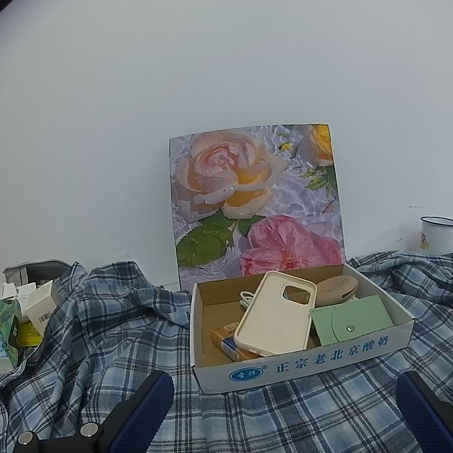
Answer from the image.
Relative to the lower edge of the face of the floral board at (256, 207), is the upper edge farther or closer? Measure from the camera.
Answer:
farther
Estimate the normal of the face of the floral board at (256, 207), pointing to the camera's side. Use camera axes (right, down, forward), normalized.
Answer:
x=-0.08, y=-0.11, z=-0.99
